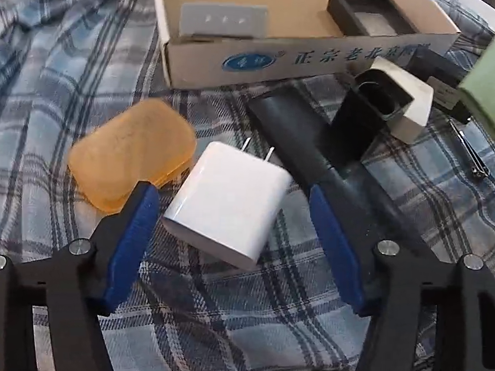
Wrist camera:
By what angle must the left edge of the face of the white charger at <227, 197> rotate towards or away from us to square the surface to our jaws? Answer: Turn it 4 degrees away from us.
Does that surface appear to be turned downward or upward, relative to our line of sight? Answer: Up.
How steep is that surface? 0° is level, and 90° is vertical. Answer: 2 degrees.
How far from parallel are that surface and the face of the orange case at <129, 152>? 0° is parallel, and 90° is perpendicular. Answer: 6 degrees.
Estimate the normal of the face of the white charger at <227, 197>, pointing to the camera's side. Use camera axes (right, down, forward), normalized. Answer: (0.13, -0.45, -0.89)
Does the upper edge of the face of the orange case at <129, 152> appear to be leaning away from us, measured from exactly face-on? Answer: Yes.
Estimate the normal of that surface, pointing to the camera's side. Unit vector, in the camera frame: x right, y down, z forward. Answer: (0.19, -0.38, -0.91)
